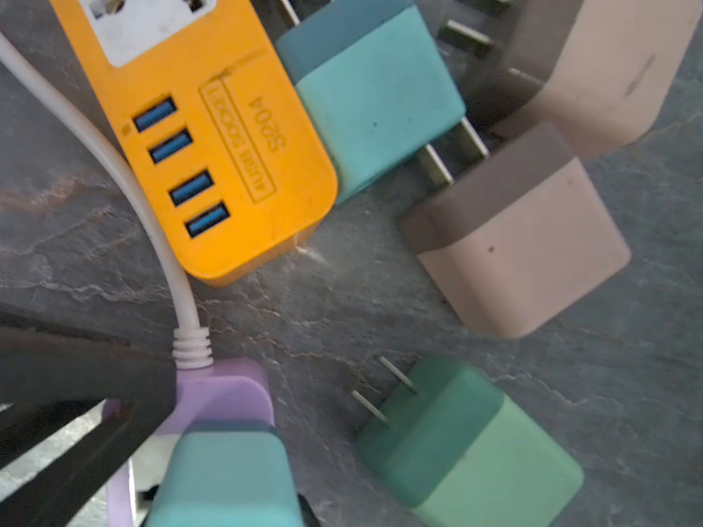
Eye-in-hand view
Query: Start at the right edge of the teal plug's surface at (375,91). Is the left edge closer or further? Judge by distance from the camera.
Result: closer
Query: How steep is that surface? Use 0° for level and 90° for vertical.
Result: 3 degrees
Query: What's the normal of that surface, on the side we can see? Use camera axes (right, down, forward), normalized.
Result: x=0.29, y=-0.06, z=-0.95
